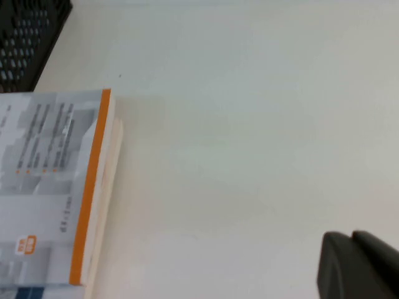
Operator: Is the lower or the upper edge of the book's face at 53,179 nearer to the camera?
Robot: Lower.
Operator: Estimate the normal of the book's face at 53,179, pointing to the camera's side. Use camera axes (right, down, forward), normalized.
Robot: [-0.07, -0.58, -0.81]
